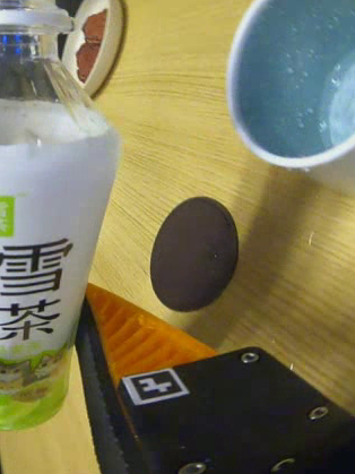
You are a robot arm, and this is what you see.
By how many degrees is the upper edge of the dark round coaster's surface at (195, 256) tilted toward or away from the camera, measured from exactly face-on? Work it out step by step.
Normal (right, down, forward): (-0.76, -0.12, -0.64)
Result: away from the camera by 7 deg

